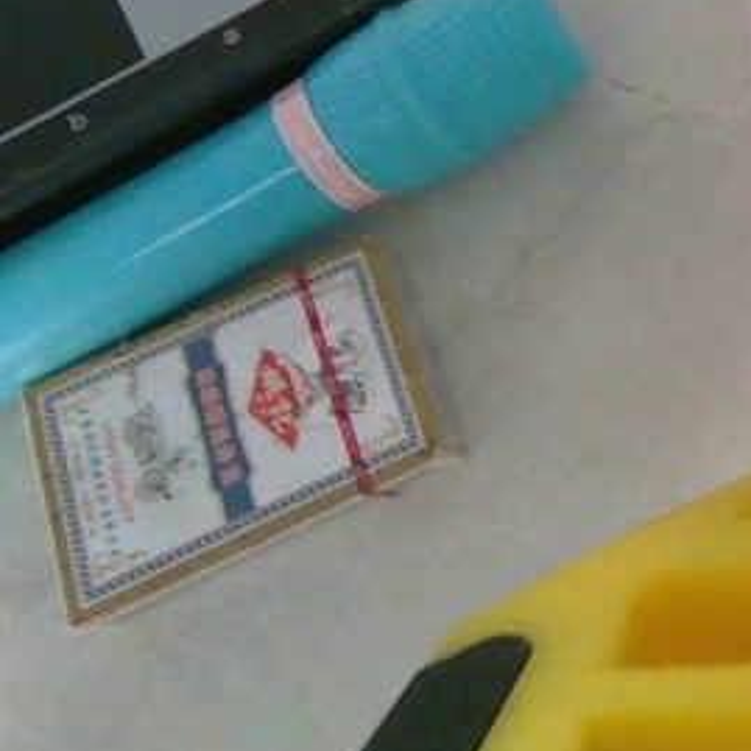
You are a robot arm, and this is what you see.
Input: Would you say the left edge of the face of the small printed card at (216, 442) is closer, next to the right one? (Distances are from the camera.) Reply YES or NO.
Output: NO
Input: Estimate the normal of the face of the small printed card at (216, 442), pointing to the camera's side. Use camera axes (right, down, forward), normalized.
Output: (-0.41, -0.13, -0.90)
